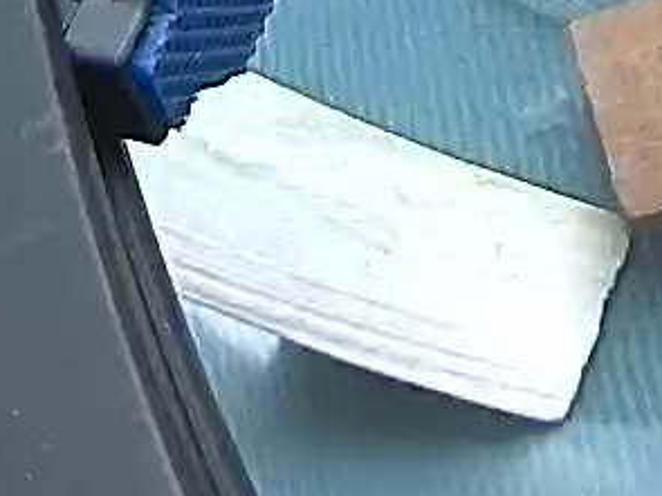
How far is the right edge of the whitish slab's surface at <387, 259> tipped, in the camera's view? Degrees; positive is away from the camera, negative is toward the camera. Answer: 16
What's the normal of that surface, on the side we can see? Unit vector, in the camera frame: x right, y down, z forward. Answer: (0.23, -0.06, -0.97)
